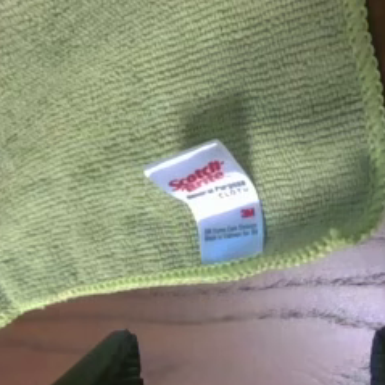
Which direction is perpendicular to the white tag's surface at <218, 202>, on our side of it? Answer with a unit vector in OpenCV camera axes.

[-0.48, 0.35, -0.80]

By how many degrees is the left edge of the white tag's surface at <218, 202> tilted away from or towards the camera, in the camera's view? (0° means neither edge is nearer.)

28 degrees away from the camera

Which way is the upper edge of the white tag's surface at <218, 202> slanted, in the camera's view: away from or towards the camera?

towards the camera

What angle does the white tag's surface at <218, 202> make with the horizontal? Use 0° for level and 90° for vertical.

2 degrees

